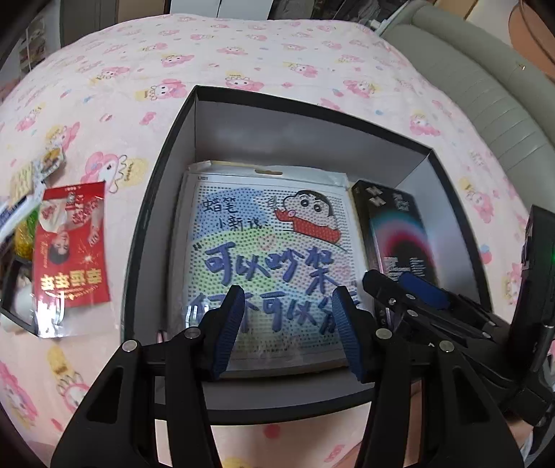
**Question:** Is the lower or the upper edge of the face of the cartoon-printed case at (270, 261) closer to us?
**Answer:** Lower

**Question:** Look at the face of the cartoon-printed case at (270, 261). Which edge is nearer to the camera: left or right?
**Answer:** Left

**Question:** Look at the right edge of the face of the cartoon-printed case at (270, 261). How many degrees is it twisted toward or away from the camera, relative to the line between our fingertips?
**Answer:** Away by 14 deg

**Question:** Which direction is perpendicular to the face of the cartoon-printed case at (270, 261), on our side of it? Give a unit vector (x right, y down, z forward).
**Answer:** [0.22, -0.40, -0.89]

